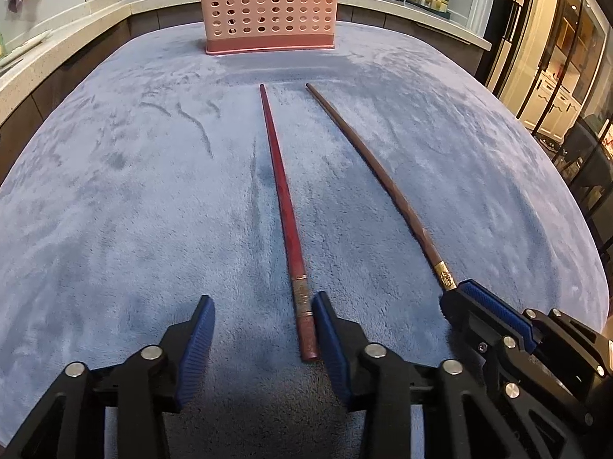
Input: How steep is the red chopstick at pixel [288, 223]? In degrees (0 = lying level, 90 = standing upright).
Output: 1°
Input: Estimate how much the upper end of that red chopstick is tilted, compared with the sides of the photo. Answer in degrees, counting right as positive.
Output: -10
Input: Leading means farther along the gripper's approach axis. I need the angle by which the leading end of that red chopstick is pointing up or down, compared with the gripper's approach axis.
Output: 40° up
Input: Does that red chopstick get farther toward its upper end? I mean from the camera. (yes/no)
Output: yes
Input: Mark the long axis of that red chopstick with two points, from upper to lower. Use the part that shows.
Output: [261, 85] and [310, 362]
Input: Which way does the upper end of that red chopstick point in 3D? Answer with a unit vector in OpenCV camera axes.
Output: [-0.18, -0.82, 0.54]
